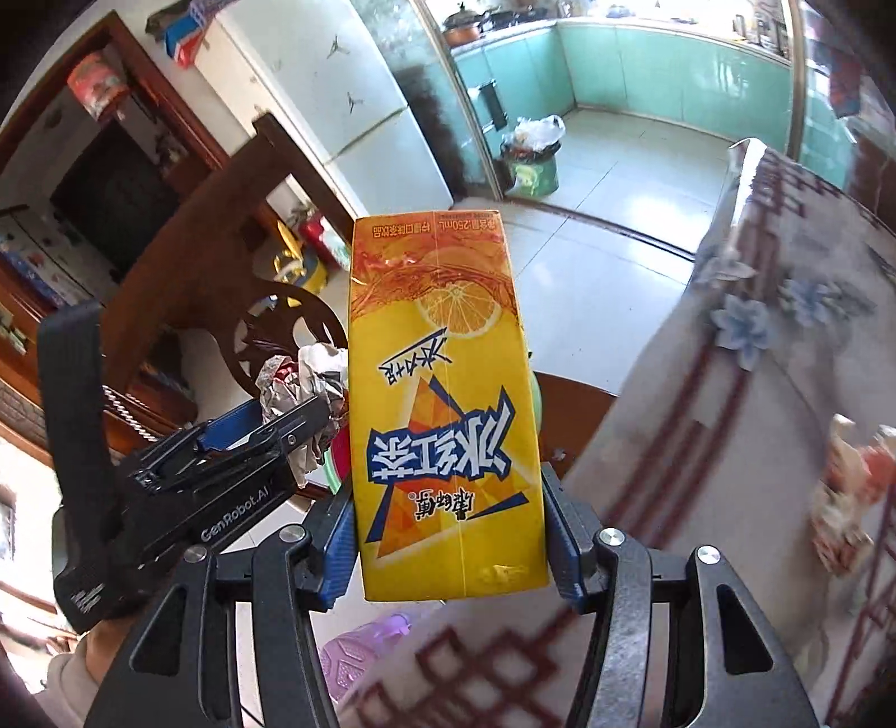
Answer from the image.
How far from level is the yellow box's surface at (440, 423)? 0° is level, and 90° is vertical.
27 deg
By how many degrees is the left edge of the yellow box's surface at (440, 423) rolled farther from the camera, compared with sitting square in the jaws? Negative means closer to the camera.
0
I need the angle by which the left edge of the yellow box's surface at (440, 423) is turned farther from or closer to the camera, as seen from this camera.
1 deg farther from the camera
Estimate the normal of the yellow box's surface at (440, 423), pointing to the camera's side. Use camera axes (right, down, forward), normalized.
x=0.00, y=-0.30, z=-0.95
